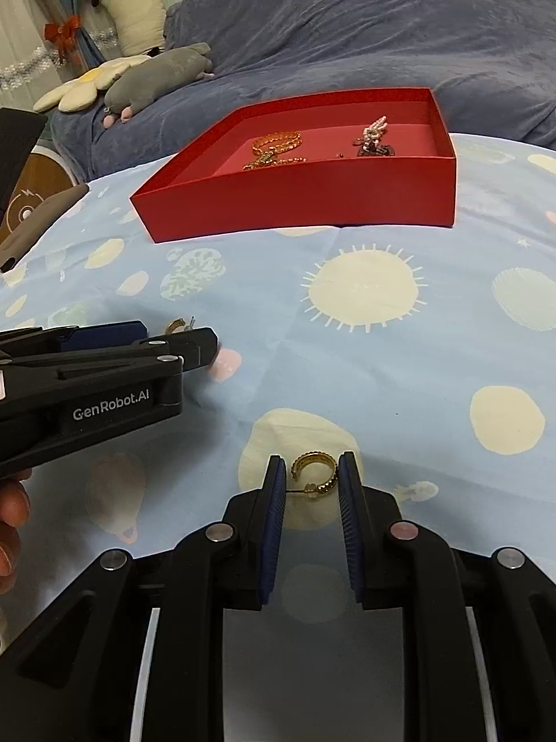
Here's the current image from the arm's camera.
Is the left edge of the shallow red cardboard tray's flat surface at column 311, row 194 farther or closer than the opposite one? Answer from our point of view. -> Farther
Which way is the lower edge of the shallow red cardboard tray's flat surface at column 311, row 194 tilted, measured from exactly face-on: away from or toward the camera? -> Away
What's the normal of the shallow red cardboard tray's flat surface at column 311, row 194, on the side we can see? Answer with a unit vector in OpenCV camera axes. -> [-0.25, 0.84, -0.49]
